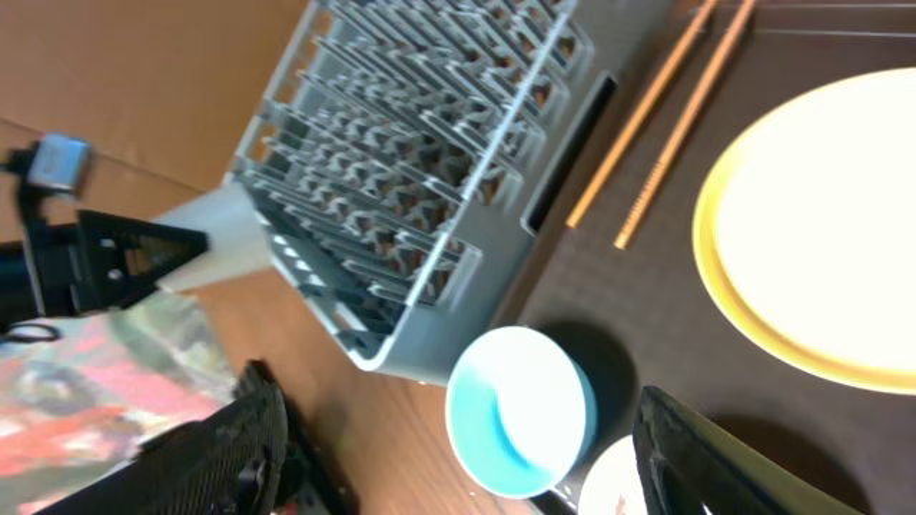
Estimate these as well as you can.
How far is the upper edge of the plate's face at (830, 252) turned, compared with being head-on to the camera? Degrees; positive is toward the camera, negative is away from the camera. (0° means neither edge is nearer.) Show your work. Normal (right, down, forward): [-0.62, -0.27, -0.74]
Result: -16
